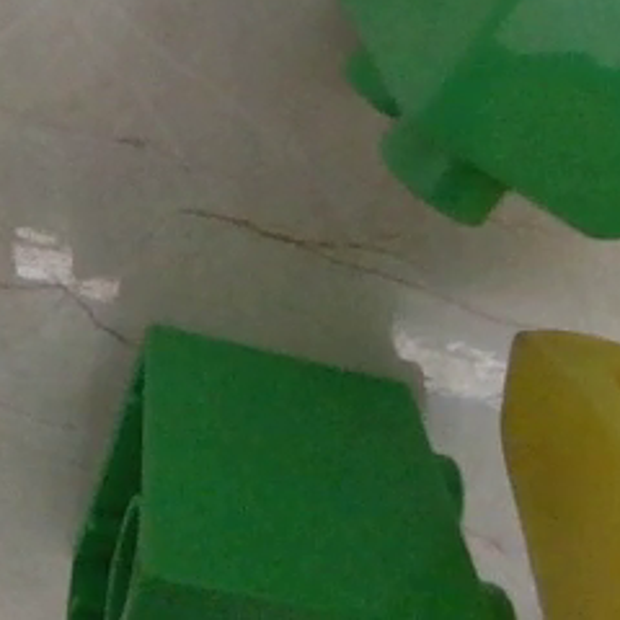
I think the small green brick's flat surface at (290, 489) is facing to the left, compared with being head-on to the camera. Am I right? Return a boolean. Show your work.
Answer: Normal (right, down, forward): [0.31, -0.80, -0.52]
Result: false
